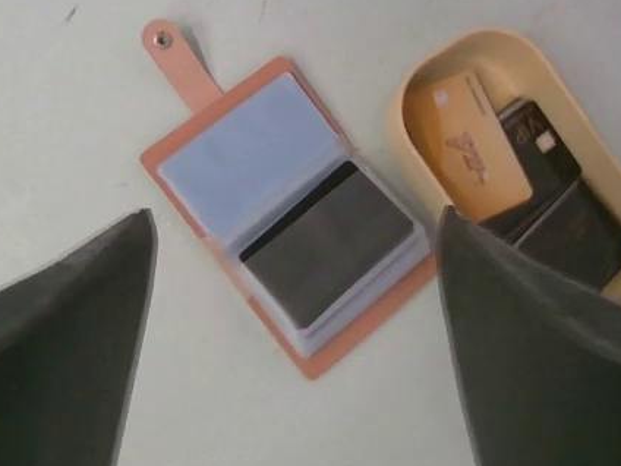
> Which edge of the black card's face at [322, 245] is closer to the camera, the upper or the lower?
lower
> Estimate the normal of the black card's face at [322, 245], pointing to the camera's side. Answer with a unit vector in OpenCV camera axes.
x=0.05, y=-0.23, z=-0.97
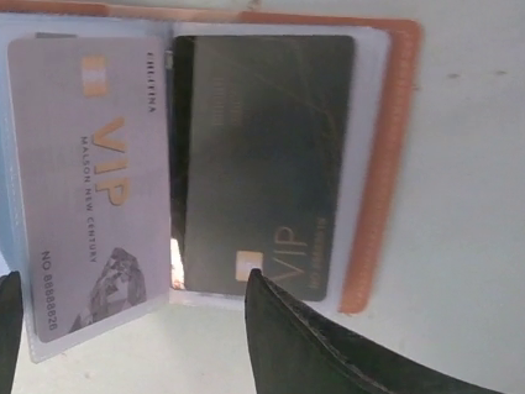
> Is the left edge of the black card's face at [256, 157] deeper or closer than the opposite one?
closer
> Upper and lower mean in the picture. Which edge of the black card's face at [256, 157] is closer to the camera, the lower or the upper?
upper
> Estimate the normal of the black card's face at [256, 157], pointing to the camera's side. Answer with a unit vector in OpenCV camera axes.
x=0.17, y=0.26, z=-0.95
